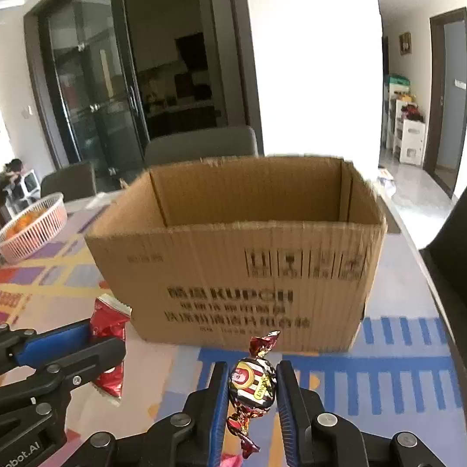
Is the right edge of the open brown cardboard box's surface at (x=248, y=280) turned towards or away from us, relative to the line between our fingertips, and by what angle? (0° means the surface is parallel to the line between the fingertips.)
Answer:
7 degrees towards us
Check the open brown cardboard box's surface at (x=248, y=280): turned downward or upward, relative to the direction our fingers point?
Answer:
downward
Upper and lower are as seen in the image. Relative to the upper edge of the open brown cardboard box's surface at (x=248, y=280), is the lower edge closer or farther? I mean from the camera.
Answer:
farther
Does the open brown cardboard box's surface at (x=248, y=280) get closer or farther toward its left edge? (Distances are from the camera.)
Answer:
farther
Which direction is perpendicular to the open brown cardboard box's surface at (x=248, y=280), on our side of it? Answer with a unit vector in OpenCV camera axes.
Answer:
x=-0.18, y=0.57, z=-0.80
